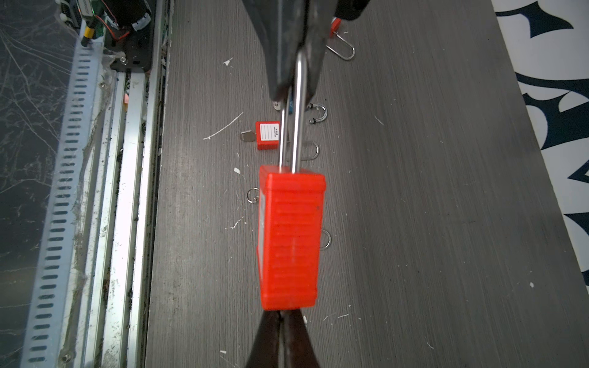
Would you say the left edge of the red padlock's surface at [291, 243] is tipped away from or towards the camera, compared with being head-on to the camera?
towards
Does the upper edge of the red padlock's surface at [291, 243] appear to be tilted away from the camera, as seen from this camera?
no
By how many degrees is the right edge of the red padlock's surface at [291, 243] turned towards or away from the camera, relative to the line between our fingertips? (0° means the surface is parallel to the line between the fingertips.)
6° away
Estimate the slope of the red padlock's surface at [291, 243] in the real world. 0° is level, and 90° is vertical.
21°
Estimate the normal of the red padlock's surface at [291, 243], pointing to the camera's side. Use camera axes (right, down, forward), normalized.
x=0.17, y=0.12, z=-0.98
